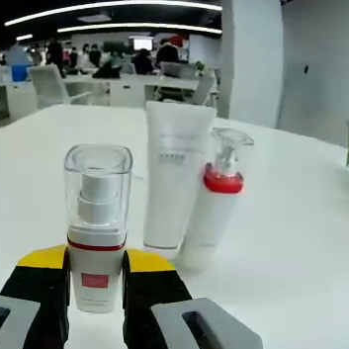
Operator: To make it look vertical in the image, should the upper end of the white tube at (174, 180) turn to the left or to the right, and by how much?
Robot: turn it left by 7 degrees
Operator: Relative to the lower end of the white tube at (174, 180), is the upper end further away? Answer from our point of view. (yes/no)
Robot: no
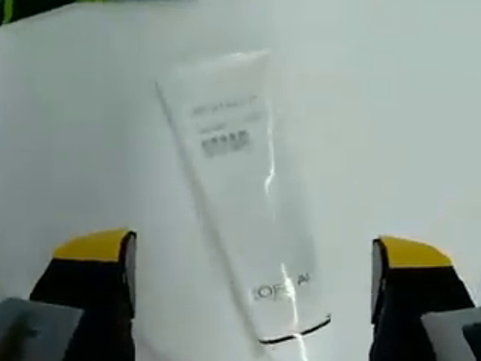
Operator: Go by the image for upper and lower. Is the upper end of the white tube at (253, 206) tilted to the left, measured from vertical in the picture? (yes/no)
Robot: yes
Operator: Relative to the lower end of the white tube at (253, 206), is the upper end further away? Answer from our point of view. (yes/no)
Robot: no
